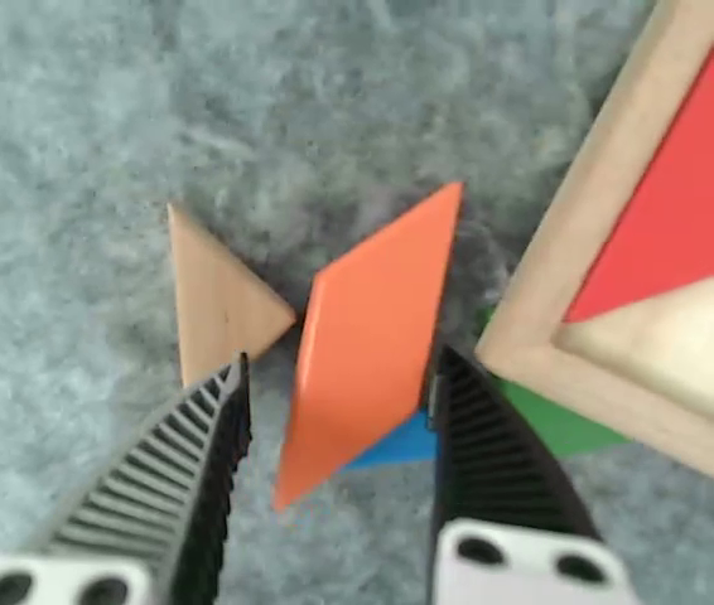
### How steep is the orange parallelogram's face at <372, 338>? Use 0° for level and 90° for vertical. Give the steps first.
Normal (right, down, forward): (0.10, 0.19, -0.98)
Up: (0.11, 0.20, -0.97)
Result: 1 degree

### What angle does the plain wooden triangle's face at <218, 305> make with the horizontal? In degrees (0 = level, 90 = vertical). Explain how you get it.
Normal (right, down, forward): (0.06, 0.23, -0.97)
Up: (0.11, 0.20, -0.97)
Result: 3 degrees

